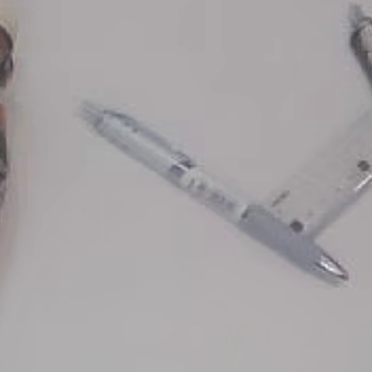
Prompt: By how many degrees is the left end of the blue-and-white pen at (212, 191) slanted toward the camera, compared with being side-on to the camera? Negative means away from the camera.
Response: -5

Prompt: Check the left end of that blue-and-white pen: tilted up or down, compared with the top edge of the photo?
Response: Up.

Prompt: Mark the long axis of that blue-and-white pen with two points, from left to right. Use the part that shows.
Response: (82, 104) and (345, 281)

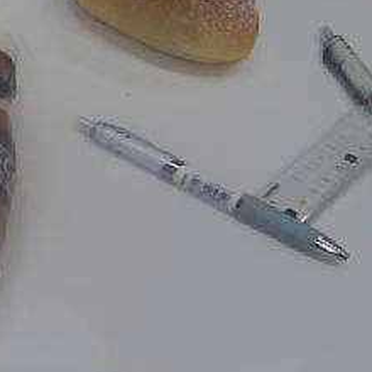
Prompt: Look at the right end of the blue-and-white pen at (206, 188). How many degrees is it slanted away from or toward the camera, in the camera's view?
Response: 6 deg toward the camera.

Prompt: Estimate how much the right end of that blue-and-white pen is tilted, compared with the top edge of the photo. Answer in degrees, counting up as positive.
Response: -28

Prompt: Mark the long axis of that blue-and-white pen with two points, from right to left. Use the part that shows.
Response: (345, 261) and (81, 122)

